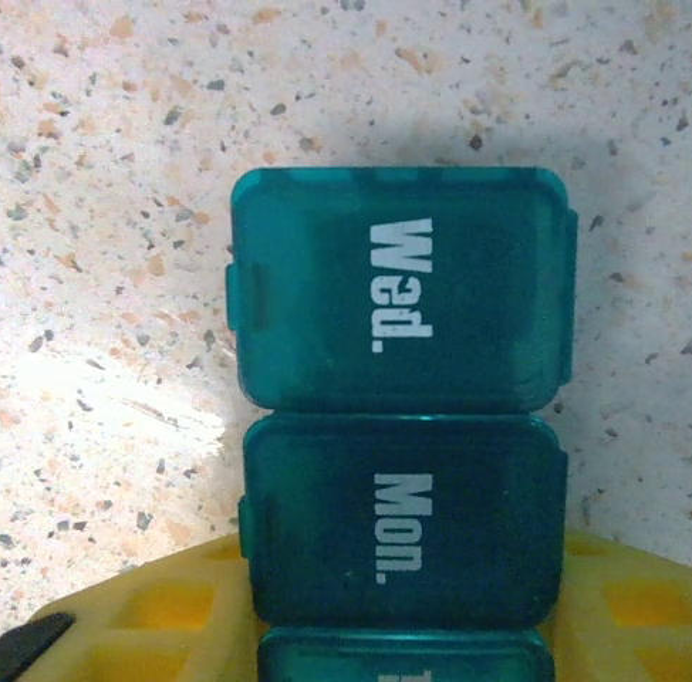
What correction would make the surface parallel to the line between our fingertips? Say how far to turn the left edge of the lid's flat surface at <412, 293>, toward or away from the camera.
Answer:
0°
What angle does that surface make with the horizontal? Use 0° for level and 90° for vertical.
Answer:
1°
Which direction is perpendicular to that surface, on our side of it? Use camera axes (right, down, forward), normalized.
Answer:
(-0.10, 0.13, -0.99)
